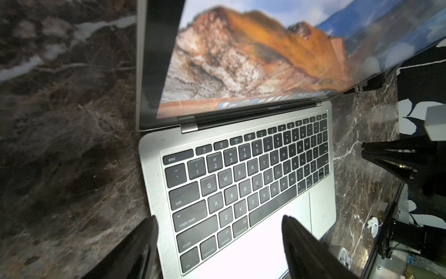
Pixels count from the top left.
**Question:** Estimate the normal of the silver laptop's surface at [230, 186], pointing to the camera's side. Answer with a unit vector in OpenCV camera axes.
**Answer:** x=0.55, y=0.07, z=-0.83

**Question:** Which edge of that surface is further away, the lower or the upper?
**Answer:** Lower

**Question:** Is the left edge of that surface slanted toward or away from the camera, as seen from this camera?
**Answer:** Toward

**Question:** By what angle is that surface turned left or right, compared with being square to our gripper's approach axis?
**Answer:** Right by 34 degrees

